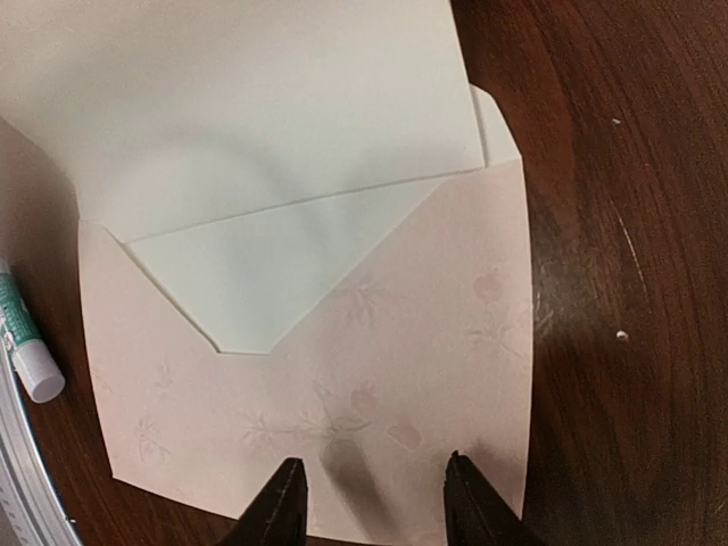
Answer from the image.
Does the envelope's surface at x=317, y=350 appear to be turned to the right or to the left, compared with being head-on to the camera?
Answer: left
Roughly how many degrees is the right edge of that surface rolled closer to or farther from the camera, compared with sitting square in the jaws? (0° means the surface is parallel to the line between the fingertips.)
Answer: 13 deg closer
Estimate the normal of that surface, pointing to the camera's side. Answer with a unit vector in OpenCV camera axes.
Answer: [-0.26, 0.01, -0.97]
